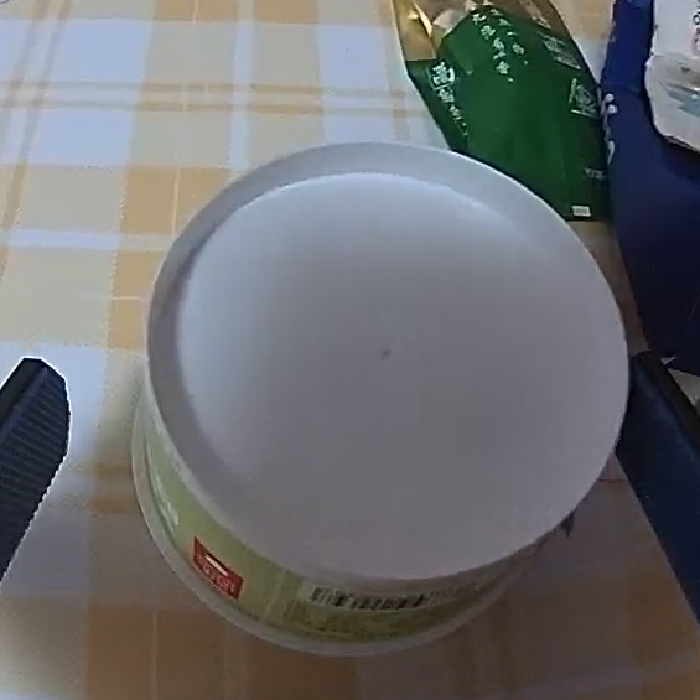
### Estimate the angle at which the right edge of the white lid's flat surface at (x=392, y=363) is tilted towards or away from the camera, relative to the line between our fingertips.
5 deg away

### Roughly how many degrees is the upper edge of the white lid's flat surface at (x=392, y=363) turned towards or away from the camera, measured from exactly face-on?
20 deg away

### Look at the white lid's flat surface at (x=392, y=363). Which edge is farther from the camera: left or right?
right

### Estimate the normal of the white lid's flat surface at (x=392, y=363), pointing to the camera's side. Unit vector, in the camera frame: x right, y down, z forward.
x=0.12, y=-0.36, z=-0.93

